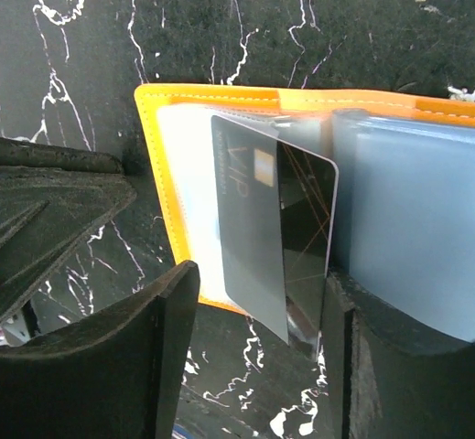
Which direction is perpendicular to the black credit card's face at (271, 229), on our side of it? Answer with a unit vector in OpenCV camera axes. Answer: [-0.73, 0.38, -0.57]
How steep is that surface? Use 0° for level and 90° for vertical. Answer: 16 degrees
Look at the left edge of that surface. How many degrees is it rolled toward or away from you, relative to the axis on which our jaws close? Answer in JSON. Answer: {"direction": "away", "degrees": 43}
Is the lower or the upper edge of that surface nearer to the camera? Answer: Upper
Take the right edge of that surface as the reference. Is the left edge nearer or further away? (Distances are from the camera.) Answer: Further away
